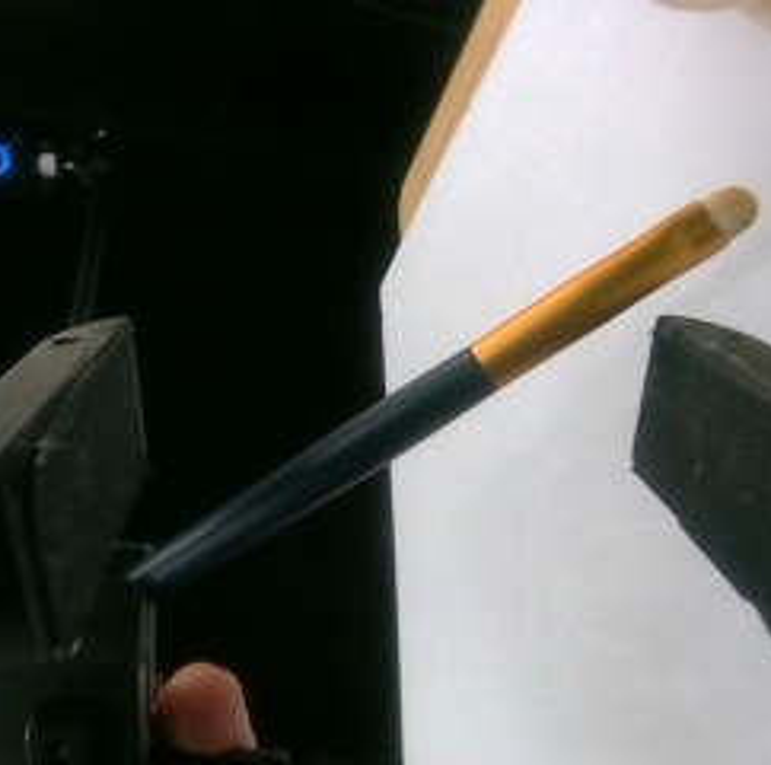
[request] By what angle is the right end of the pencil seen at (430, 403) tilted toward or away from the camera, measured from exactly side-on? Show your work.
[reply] Ends: right (752, 196); left (136, 591)
Axis, left to right (right, down, forward): [0.83, -0.54, -0.14]
Result: toward by 8 deg
